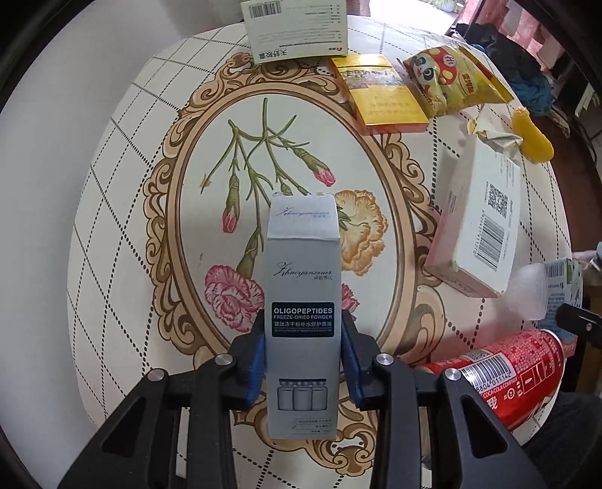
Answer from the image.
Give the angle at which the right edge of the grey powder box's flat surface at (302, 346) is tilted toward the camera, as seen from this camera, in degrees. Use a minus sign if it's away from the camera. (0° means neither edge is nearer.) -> 3
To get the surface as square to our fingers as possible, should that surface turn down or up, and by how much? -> Turn it 25 deg down
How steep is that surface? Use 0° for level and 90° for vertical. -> 2 deg
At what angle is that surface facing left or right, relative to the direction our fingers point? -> 3 deg left
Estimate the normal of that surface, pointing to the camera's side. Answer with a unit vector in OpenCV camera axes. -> [-0.05, -0.21, -0.98]
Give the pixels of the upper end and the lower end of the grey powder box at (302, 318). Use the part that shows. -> (299, 194) and (304, 440)
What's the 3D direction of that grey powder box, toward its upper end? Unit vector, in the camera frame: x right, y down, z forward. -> [-0.02, -0.97, 0.24]
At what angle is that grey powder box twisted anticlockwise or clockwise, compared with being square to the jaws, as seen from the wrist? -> 2 deg anticlockwise
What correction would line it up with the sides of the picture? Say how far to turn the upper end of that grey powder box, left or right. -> Turn it 1 deg right
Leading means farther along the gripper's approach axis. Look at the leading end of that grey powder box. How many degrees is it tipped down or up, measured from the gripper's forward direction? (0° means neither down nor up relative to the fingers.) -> 64 deg up
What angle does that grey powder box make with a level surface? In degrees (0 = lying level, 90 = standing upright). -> 3 deg
